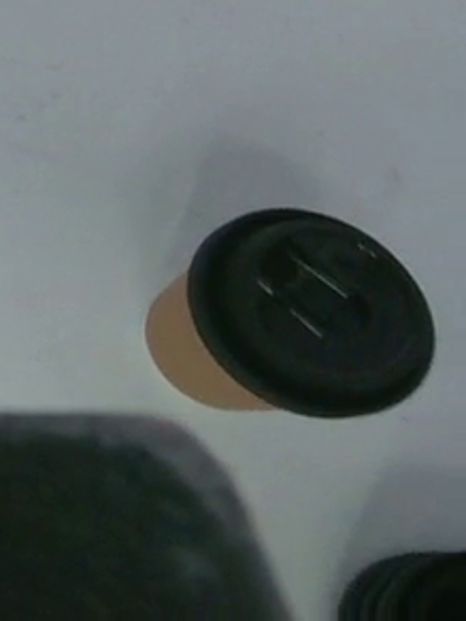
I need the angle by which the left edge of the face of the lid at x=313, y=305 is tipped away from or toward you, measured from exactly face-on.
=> Toward me by 25 degrees.
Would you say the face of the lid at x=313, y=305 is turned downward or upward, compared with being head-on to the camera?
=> Upward.
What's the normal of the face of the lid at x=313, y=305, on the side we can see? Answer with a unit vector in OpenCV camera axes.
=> [0.37, -0.25, -0.90]
